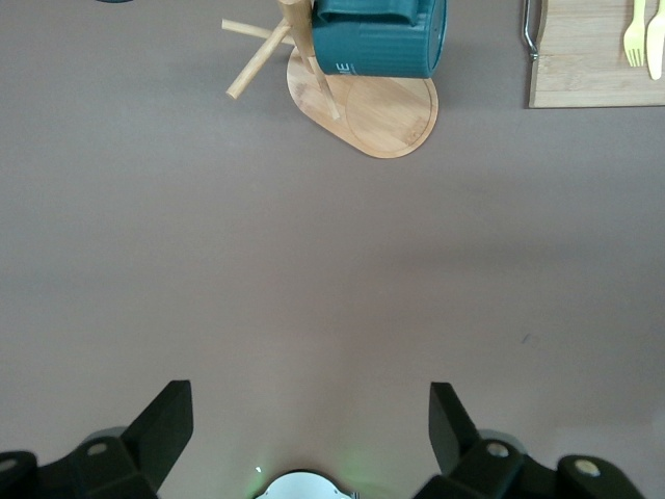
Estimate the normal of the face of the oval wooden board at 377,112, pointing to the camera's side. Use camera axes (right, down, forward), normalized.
(-0.02, 0.25, -0.97)

